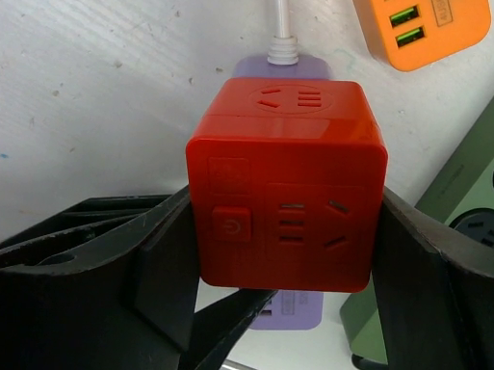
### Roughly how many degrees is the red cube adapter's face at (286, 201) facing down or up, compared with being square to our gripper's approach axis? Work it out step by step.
Normal (right, down, forward): [-0.15, 0.52, -0.84]
Fingers: [0.07, -0.83, 0.55]
Result: 25 degrees up

